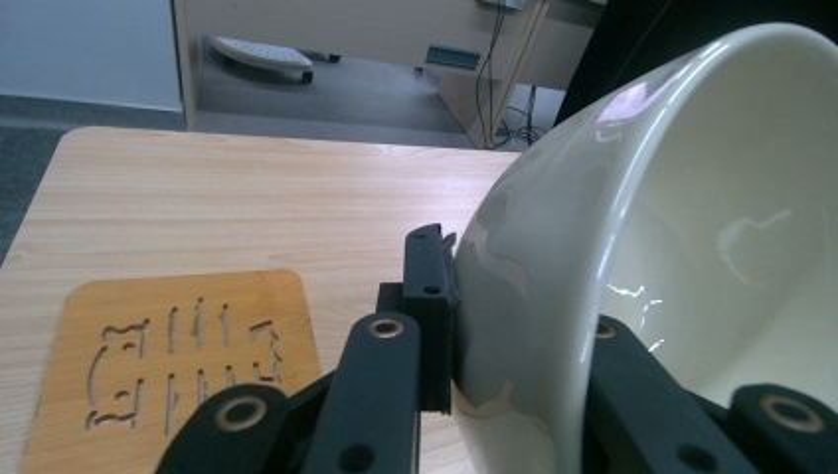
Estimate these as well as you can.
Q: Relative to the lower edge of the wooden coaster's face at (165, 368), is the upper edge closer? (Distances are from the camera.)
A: no
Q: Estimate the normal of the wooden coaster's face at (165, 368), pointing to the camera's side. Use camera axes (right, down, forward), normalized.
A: [0.26, -0.73, -0.63]
